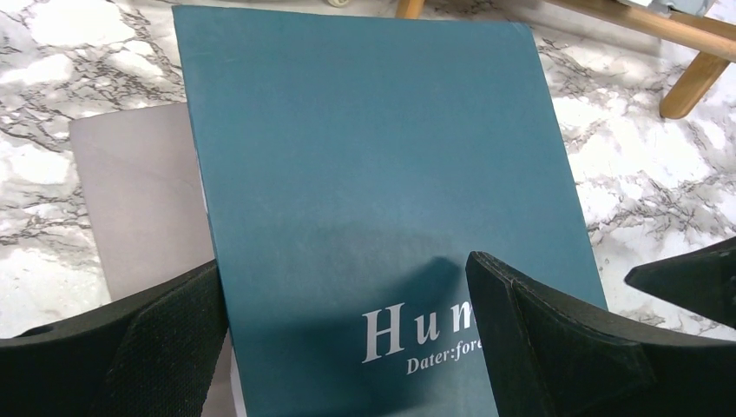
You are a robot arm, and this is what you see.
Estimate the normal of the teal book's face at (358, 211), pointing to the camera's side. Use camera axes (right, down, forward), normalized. x=0.34, y=-0.14, z=-0.93
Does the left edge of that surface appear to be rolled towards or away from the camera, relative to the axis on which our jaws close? towards the camera
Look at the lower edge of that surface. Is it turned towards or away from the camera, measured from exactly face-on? towards the camera
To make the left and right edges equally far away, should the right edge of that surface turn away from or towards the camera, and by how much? turn it towards the camera by 18°
